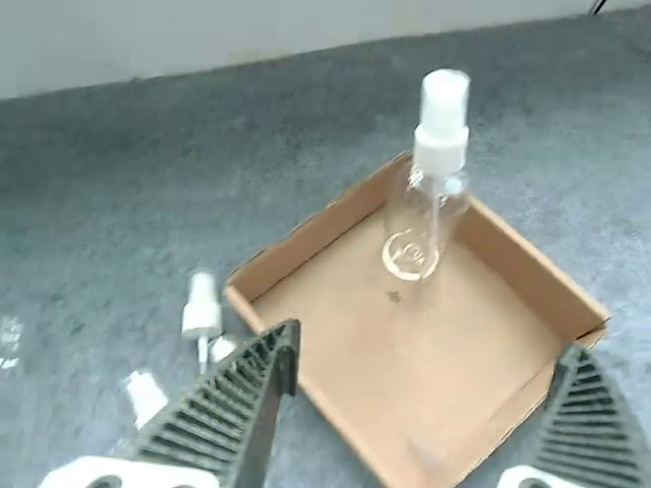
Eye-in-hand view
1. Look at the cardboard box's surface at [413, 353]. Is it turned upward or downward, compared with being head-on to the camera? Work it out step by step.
Normal (right, down, forward): x=0.01, y=-0.46, z=-0.89
Result: Up
